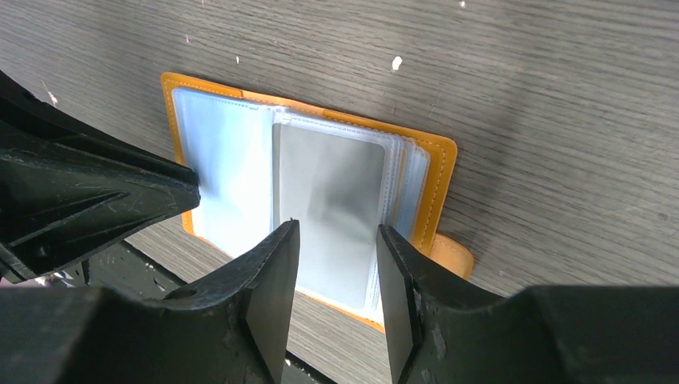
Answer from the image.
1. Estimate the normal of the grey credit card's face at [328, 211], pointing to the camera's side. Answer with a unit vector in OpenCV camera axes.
x=-0.50, y=0.33, z=-0.80
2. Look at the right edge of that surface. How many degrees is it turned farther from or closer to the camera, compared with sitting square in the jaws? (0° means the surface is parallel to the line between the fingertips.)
closer by 30°
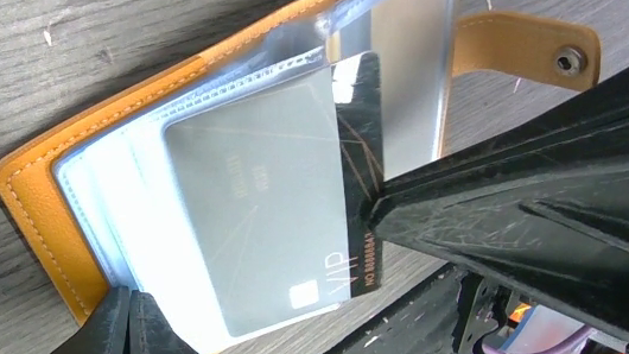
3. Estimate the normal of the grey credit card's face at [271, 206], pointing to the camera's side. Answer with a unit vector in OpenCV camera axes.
x=0.46, y=0.45, z=-0.77
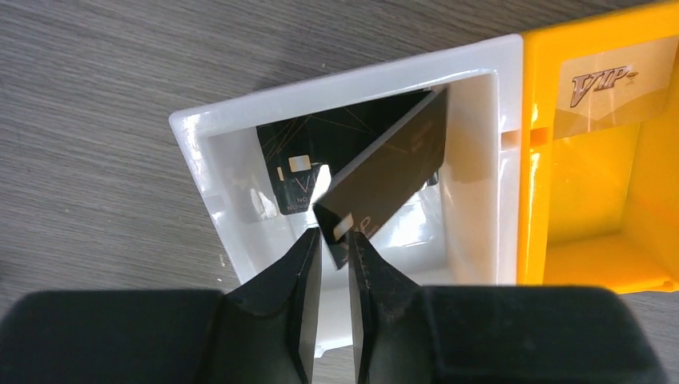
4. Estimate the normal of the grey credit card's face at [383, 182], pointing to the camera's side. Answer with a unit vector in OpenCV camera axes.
x=0.70, y=0.28, z=-0.66
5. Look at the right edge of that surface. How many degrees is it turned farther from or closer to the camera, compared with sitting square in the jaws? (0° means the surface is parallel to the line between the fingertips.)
farther by 44°
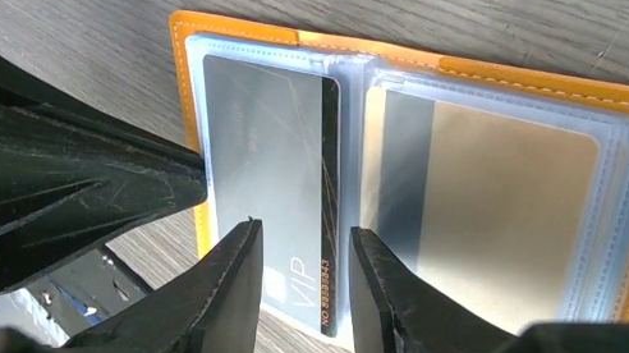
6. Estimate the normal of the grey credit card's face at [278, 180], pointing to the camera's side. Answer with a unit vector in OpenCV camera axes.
x=-0.64, y=0.32, z=-0.70
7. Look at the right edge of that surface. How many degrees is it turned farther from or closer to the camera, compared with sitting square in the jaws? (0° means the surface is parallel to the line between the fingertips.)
closer by 40°
